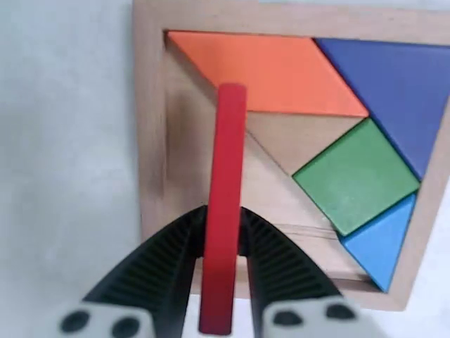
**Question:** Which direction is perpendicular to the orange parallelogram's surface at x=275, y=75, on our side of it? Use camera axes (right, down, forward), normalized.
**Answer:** [-0.06, 0.34, -0.94]

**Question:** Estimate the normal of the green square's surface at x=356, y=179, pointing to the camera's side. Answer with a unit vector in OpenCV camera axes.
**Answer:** [-0.04, 0.34, -0.94]

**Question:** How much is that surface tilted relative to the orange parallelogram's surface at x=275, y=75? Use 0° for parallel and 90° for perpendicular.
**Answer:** 1 deg

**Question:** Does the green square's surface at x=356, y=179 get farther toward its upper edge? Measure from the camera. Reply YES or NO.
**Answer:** NO

